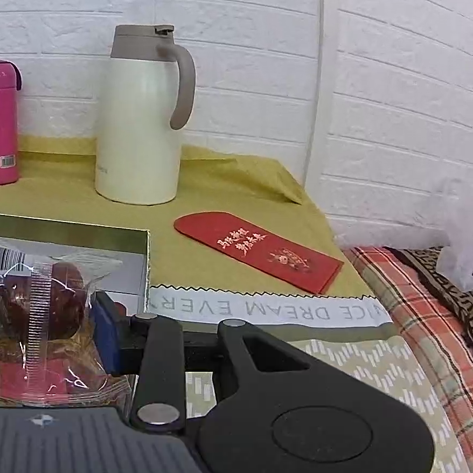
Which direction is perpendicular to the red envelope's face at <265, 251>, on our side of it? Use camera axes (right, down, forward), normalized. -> [0.18, -0.89, -0.42]
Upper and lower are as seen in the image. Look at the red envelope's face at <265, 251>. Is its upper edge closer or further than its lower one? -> Further.
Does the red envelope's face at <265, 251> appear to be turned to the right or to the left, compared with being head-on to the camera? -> Right.
